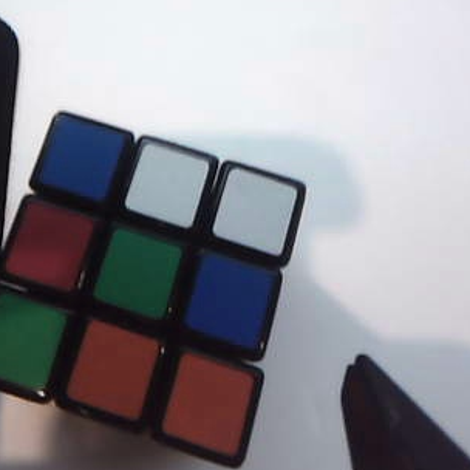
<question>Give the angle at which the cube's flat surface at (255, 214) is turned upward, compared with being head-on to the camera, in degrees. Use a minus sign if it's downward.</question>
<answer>7</answer>
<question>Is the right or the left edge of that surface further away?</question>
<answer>right</answer>
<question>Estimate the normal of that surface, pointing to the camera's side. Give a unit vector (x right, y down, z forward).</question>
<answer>x=0.16, y=-0.10, z=-0.98</answer>
